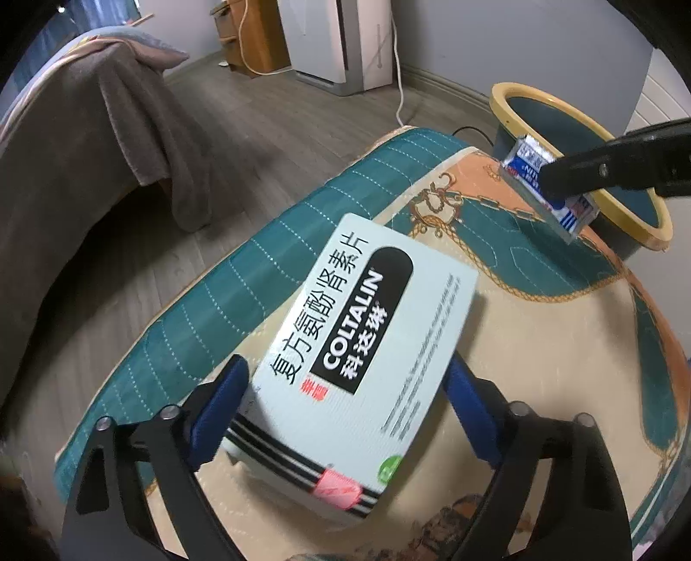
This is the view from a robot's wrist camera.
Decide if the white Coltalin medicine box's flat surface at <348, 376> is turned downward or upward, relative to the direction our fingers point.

Up

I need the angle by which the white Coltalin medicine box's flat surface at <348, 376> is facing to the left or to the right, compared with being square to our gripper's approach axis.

6° left

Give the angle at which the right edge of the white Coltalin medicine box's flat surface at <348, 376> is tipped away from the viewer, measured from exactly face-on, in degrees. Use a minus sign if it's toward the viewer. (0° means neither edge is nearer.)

-3

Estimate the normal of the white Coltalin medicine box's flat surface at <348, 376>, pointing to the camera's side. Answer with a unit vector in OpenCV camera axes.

[-0.06, -0.38, -0.92]

